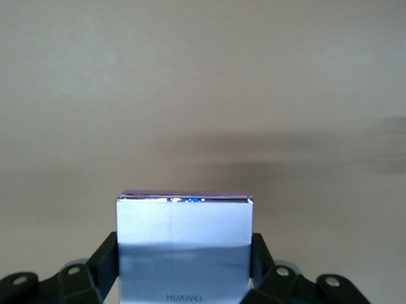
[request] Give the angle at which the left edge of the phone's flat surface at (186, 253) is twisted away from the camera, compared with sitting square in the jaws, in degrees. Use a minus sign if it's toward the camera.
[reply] 2
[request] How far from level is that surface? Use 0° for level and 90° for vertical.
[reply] 10 deg
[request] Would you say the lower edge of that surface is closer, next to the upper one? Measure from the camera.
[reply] No
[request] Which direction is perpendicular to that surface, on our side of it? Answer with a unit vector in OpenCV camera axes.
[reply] (-0.03, 0.08, -1.00)
